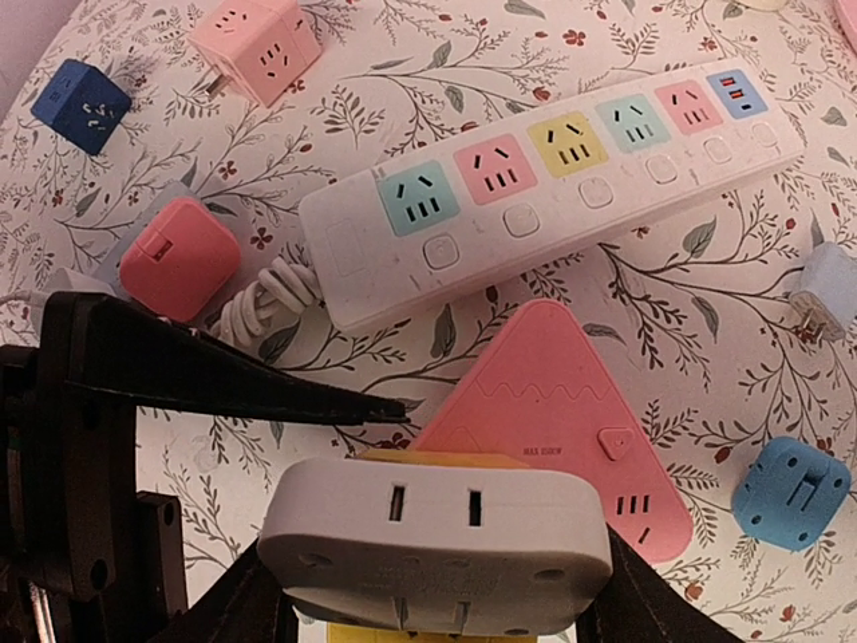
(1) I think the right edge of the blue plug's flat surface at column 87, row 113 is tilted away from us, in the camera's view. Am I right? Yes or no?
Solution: yes
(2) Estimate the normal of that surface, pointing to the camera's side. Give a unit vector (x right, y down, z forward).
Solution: (0.85, 0.49, -0.20)
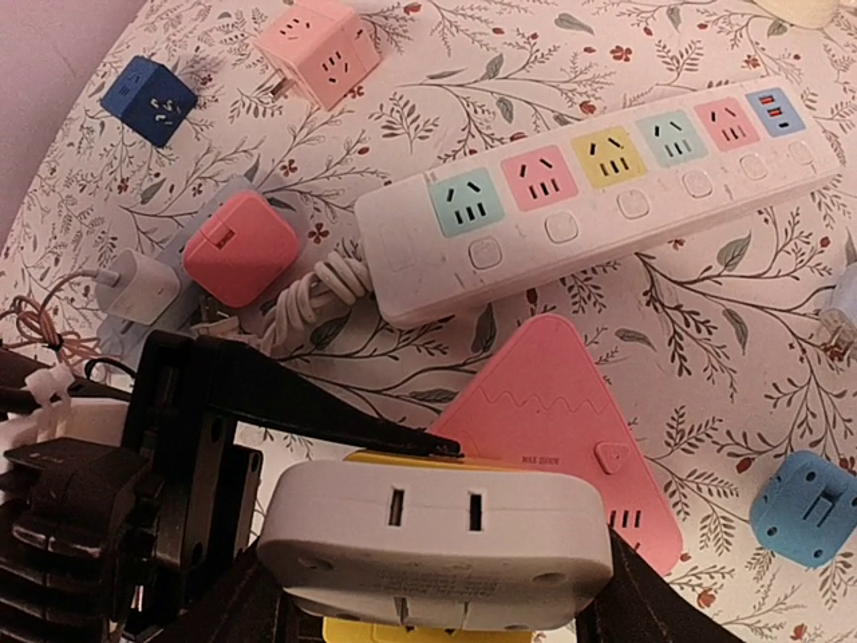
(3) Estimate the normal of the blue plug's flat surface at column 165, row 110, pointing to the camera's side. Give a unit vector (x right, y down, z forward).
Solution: (0.79, 0.53, -0.29)
